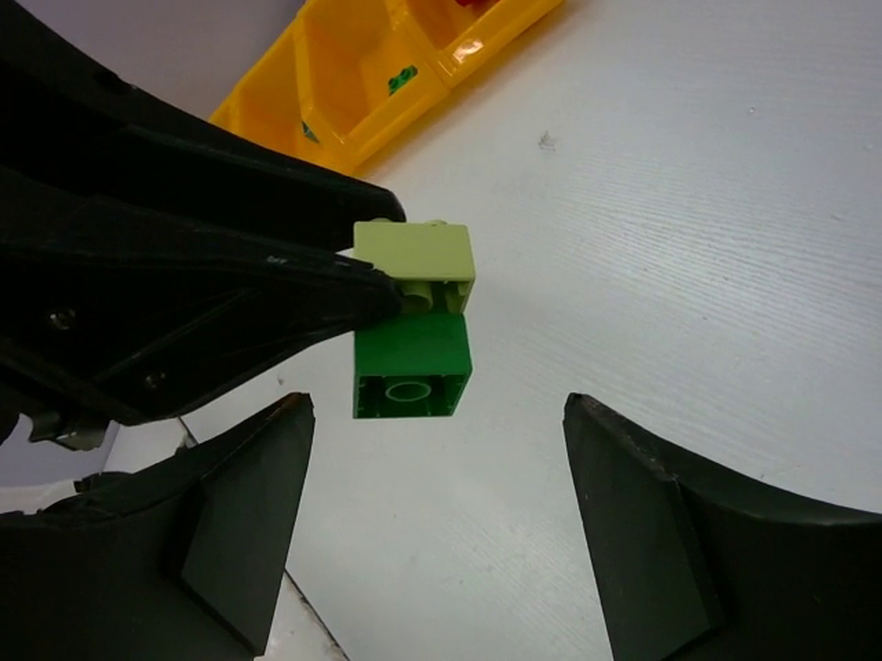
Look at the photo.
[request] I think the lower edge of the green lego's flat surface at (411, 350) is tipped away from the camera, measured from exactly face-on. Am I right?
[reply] No
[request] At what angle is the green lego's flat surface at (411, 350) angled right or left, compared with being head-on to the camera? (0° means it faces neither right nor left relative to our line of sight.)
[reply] 3° right
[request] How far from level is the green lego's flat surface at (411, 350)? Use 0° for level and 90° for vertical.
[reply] 46°
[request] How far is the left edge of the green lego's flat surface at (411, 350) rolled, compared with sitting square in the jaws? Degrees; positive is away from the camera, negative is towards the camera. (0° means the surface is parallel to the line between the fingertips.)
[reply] -7
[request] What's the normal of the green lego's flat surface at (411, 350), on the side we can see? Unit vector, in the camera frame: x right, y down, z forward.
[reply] [0.11, -0.43, -0.90]
